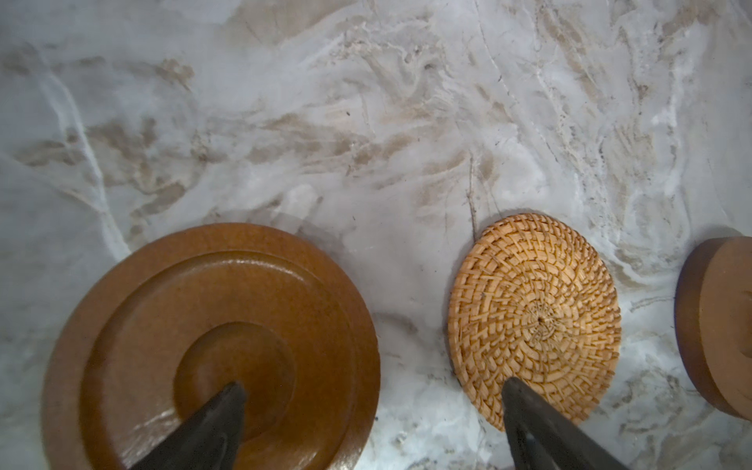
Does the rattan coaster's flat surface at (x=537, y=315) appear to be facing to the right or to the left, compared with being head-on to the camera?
to the right

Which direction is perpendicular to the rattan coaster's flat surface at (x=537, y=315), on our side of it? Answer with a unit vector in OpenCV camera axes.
x=0.26, y=-0.11, z=-0.96

